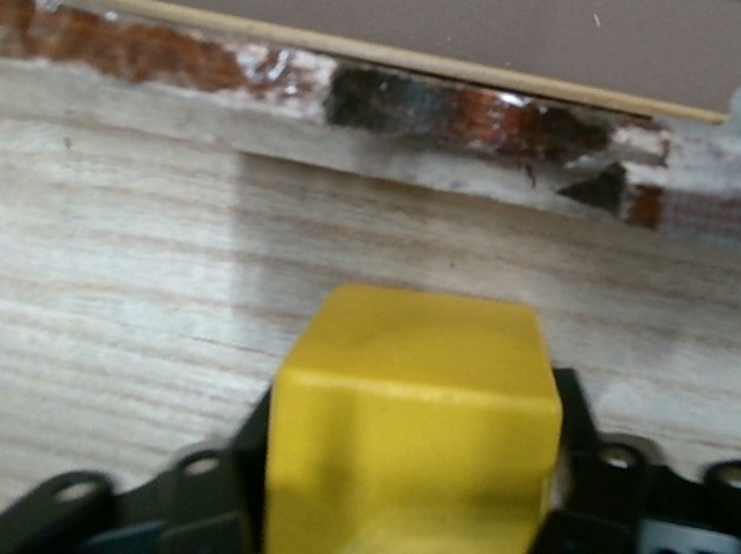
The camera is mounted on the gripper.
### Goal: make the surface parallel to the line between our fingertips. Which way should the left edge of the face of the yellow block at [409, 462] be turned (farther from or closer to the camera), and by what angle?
0°

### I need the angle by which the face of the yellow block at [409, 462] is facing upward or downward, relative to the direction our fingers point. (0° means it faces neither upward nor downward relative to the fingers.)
up by 1°

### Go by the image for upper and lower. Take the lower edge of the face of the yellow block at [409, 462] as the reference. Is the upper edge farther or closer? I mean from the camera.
closer

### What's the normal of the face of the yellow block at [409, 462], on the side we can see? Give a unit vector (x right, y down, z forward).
x=-0.14, y=0.27, z=-0.95

